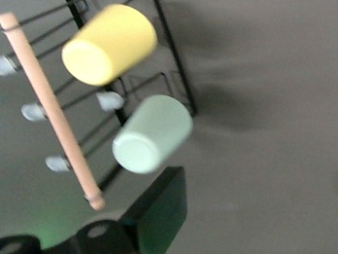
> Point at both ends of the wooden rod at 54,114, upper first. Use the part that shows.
4,13 and 101,209
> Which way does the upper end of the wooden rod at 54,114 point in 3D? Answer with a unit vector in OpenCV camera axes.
x=-0.34, y=-0.85, z=-0.40
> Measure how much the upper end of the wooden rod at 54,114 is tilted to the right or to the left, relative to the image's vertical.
Left by 26 degrees.
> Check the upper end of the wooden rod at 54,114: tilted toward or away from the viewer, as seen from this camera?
Toward.
